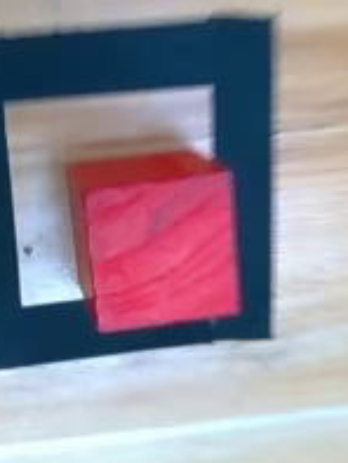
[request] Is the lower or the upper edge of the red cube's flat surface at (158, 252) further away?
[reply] the lower edge
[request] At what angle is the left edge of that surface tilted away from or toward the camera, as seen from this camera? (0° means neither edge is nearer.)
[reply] 13 degrees toward the camera
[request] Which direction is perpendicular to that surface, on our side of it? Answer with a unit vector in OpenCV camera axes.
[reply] [0.22, 0.27, -0.94]
